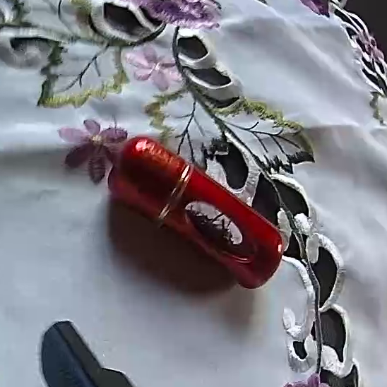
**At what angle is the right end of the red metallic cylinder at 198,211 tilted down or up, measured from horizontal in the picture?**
Down by 36 degrees.

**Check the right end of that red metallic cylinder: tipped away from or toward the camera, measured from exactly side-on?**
Away.

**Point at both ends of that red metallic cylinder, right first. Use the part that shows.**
275,272 and 117,156

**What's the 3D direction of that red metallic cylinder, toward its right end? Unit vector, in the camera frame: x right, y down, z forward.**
(0.83, 0.54, 0.17)

